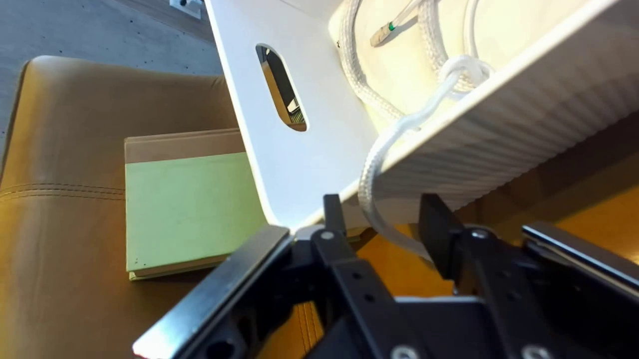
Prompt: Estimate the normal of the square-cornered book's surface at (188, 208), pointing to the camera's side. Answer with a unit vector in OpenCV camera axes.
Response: (0.20, -0.53, -0.82)

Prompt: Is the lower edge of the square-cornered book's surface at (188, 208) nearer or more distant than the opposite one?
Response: nearer

